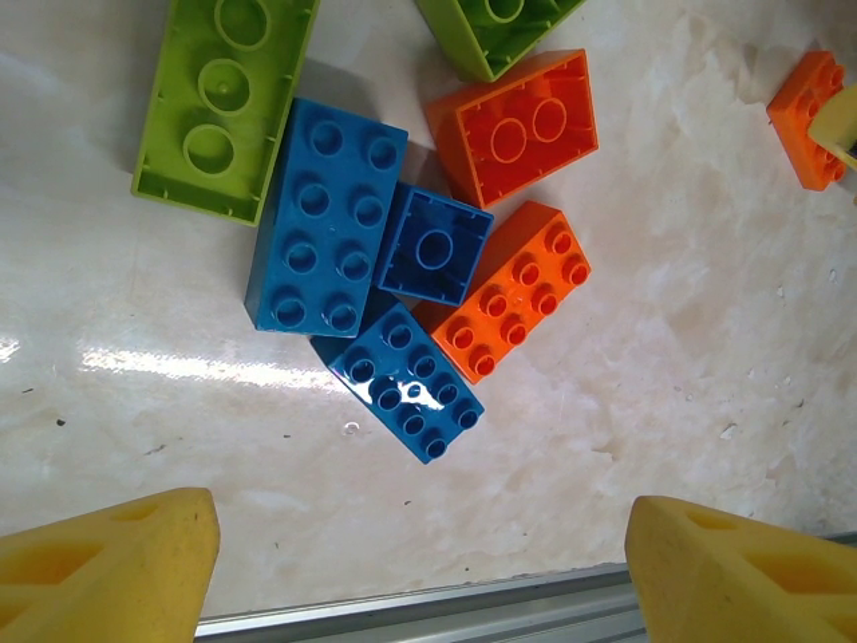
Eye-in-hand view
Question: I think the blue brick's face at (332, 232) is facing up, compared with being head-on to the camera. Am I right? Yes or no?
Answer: No.

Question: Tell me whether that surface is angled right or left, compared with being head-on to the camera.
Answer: Right.

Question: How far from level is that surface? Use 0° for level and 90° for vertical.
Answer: 1 deg.

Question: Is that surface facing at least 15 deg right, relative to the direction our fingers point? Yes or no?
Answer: Yes.

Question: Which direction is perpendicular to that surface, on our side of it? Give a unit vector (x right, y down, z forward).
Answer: x=0.44, y=0.38, z=-0.81

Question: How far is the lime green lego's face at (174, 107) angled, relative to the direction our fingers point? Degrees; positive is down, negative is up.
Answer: 0

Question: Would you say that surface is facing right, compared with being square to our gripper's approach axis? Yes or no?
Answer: Yes.

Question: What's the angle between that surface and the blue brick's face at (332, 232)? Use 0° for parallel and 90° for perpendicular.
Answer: 2 deg.

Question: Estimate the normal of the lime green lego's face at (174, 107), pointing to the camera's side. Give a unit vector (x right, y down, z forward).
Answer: x=0.47, y=0.39, z=-0.80

